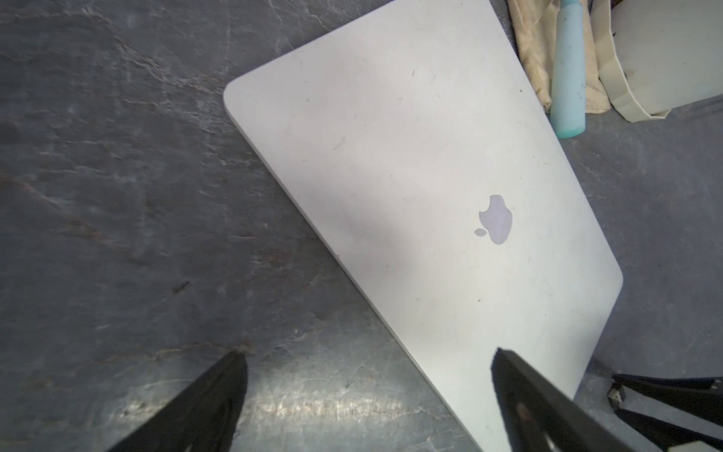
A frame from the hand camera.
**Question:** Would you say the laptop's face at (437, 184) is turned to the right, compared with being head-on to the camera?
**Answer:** Yes

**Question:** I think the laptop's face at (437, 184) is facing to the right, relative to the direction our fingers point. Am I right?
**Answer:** Yes

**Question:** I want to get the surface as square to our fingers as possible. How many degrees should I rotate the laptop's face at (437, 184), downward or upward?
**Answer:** Turn it 32 deg downward

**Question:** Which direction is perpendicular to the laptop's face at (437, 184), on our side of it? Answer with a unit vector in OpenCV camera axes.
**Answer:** x=0.40, y=-0.08, z=-0.91

